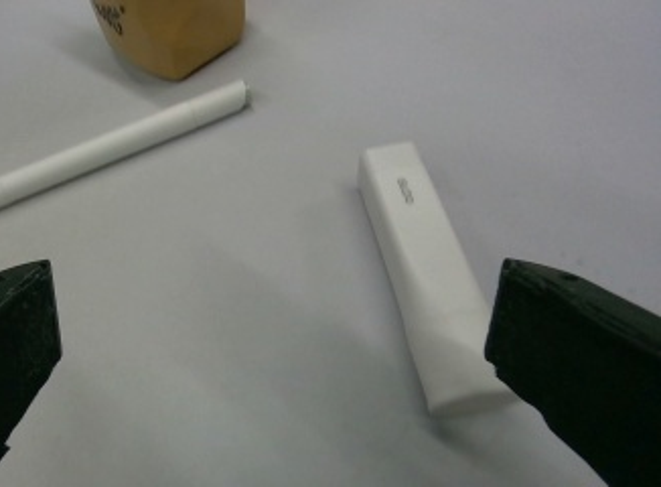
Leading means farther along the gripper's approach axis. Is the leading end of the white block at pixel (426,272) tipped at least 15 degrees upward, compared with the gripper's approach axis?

Yes.

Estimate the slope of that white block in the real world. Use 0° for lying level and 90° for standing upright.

1 degree.

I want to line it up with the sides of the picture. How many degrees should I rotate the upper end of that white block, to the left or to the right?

Turn it 17 degrees to the right.

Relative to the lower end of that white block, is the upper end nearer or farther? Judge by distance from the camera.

Farther.

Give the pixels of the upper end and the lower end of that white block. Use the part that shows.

(387,142) and (469,415)

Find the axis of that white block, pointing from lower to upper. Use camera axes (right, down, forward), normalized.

[-0.14, -0.84, 0.52]

